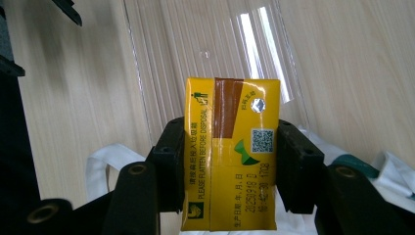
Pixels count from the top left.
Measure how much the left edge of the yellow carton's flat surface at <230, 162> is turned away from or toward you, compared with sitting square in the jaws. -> 1° toward
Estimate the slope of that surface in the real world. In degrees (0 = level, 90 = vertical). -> 4°
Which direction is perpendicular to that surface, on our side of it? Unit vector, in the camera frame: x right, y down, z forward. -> (0.03, 0.00, -1.00)
